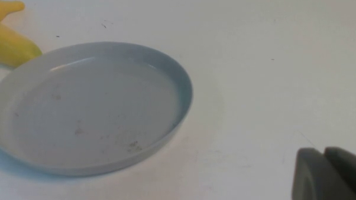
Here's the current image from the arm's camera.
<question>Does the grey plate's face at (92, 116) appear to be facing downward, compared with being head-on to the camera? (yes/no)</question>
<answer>No.</answer>
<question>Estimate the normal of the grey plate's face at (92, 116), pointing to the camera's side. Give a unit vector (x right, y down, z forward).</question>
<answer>[0.05, -0.75, -0.66]</answer>
